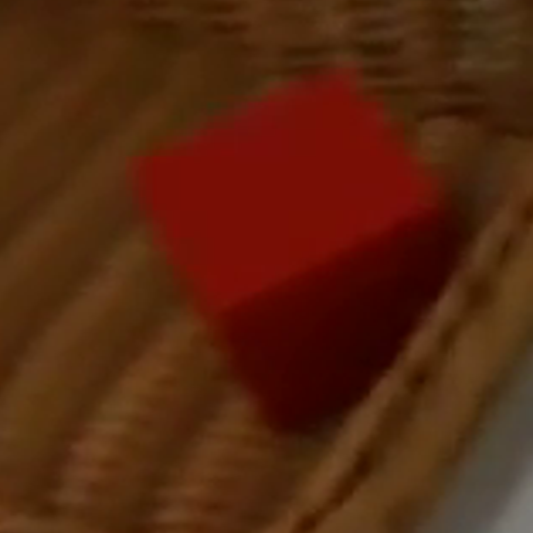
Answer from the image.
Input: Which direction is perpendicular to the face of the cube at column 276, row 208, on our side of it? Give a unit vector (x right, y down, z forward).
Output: [-0.27, -0.62, -0.73]
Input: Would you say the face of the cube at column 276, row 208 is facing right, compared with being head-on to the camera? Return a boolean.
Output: false
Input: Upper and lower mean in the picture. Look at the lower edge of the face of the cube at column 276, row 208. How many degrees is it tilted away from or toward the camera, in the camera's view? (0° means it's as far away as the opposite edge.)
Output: toward by 42°
